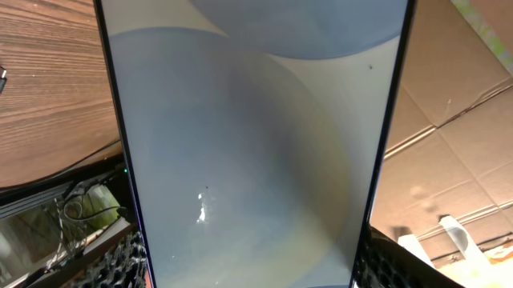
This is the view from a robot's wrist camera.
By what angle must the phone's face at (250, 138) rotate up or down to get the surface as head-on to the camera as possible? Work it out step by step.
Normal (right, down, forward): x=-0.05, y=0.37, z=-0.93
Result: turn it 20° up

